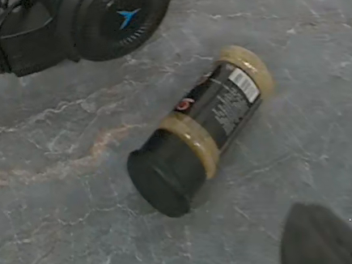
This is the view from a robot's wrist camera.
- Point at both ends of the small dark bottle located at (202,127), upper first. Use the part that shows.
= (256,55) and (147,200)
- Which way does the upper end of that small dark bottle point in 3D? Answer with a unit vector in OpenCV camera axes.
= [0.58, -0.67, 0.45]
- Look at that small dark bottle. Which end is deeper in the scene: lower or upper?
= upper
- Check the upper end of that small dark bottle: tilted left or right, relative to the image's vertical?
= right
